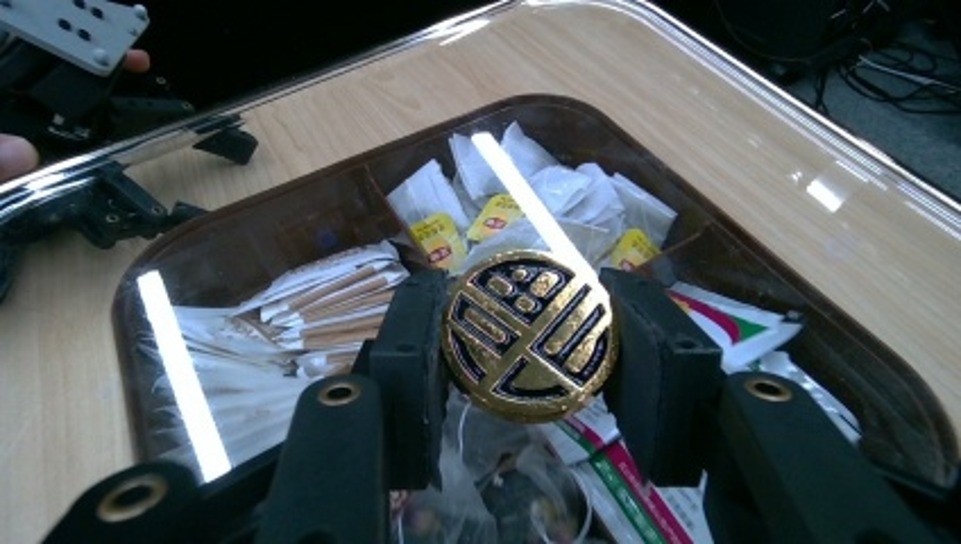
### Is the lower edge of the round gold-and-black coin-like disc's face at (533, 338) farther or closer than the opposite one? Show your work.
Normal (right, down, forward): (-0.11, -0.50, -0.86)
Result: Closer.

